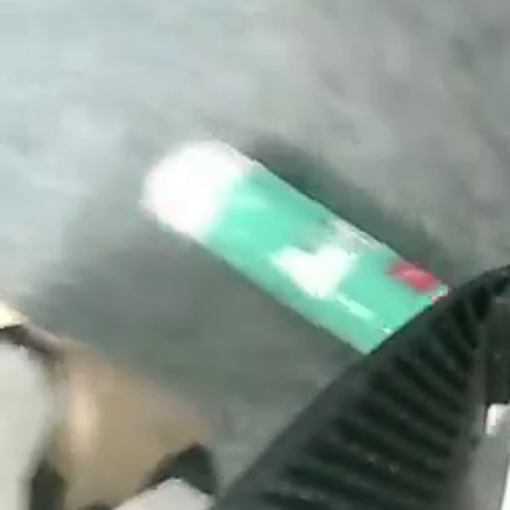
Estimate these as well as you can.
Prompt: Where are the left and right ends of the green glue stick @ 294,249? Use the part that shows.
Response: 158,162 and 420,330

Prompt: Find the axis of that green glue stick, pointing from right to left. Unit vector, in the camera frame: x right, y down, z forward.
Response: [-0.73, -0.53, 0.44]

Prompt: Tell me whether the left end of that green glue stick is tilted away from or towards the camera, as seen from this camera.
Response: Away.

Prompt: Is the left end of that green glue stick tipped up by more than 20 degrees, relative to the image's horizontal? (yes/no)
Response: Yes.

